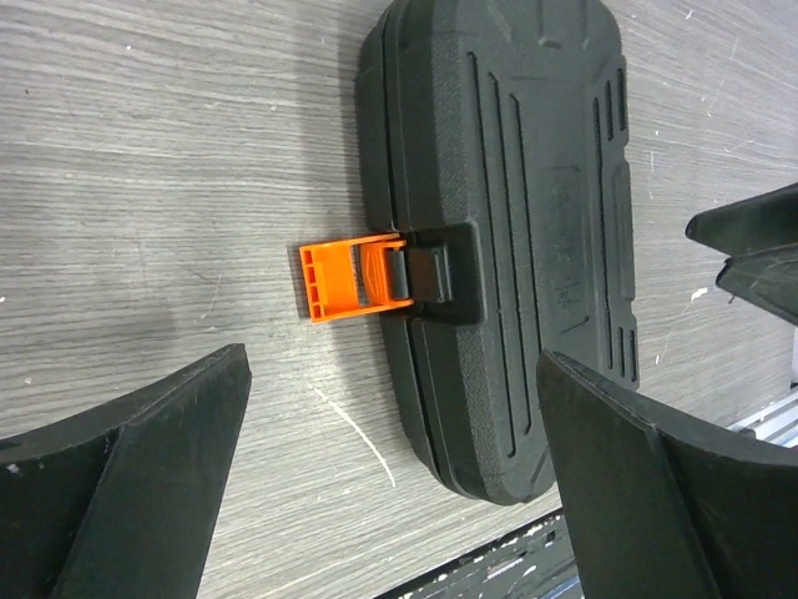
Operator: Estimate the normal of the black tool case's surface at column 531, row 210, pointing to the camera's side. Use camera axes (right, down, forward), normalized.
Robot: (0.54, 0.08, -0.84)
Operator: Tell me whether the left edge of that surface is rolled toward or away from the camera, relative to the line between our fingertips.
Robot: Toward.
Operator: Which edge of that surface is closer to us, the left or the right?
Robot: Left.
